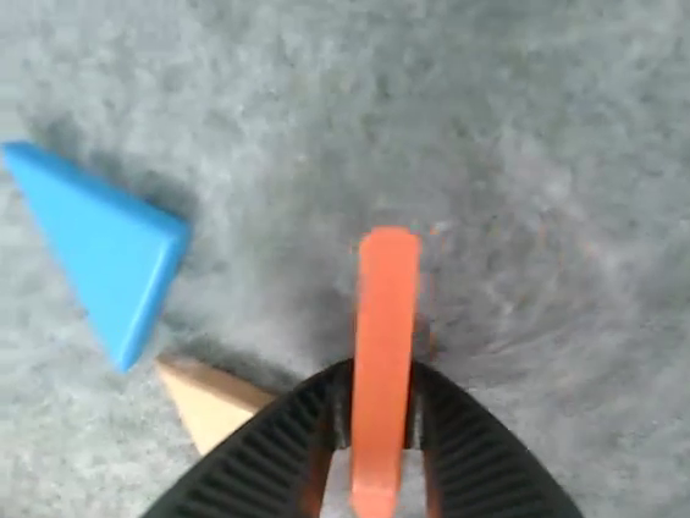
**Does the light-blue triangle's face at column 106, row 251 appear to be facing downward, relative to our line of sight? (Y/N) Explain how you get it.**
Normal (right, down, forward): (-0.16, 0.32, -0.93)
Result: Y

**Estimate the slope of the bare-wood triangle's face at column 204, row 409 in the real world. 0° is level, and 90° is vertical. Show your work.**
Normal (right, down, forward): (-0.25, 0.34, -0.91)
Up: (-0.14, 0.31, -0.94)
Result: 7 degrees

